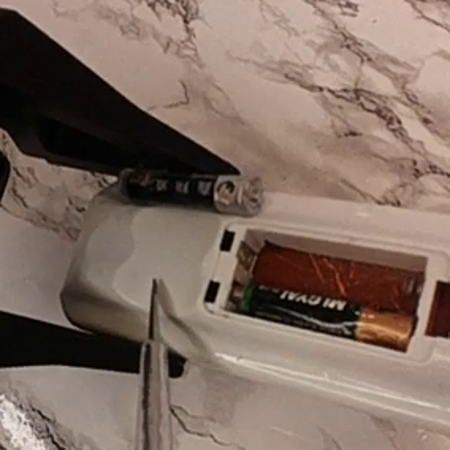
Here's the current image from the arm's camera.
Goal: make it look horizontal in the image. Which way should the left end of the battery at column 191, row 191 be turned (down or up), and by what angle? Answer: turn it 7° down
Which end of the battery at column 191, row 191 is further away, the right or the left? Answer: left
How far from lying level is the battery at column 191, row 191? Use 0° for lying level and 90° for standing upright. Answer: 12°
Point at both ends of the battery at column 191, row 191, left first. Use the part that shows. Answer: column 120, row 183 and column 262, row 200
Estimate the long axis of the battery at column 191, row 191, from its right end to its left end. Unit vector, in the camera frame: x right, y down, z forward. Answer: [-0.86, -0.14, 0.49]
